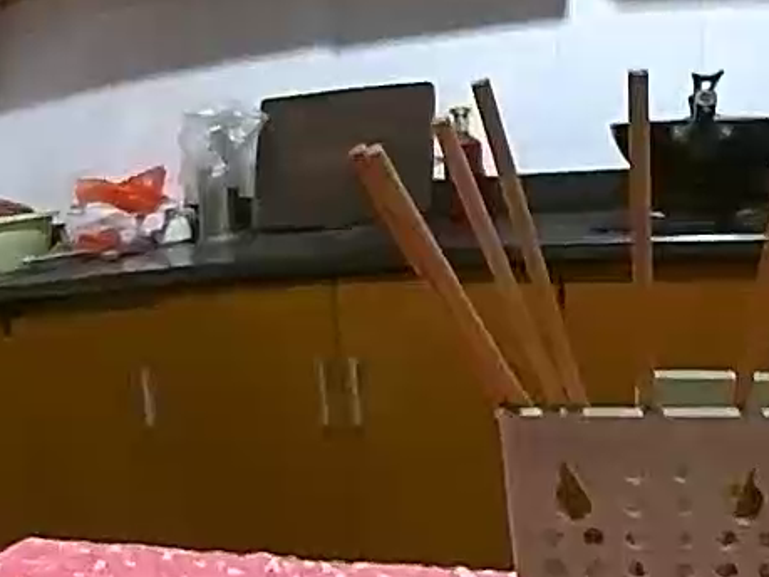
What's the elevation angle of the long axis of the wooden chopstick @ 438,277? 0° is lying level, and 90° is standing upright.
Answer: 59 deg
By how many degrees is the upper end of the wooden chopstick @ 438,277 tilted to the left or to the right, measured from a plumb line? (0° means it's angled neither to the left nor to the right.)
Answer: 28 deg to the left
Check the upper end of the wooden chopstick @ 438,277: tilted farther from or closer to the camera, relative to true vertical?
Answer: closer to the camera
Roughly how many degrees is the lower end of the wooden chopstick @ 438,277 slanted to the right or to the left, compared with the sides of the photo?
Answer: 32 deg to the right
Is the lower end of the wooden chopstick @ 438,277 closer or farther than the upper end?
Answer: farther
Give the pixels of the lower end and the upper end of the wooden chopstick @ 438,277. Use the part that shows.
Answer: 521,409 and 358,144
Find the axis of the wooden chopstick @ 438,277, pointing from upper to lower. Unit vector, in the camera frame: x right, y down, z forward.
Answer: (0.53, 0.79, 0.31)
